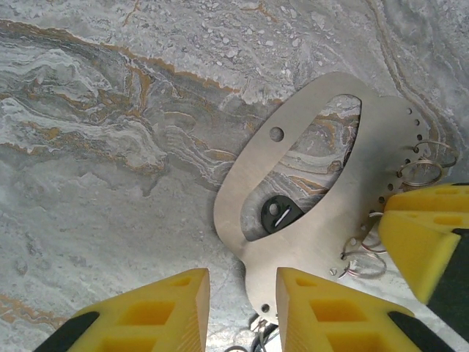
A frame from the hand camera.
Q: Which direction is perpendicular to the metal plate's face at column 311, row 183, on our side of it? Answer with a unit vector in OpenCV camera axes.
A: [0.20, -0.05, -0.98]
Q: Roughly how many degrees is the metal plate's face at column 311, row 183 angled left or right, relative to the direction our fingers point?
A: right by 15 degrees
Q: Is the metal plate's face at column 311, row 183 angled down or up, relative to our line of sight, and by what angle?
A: up by 2 degrees
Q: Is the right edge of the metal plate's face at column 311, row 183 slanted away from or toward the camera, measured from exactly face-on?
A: away
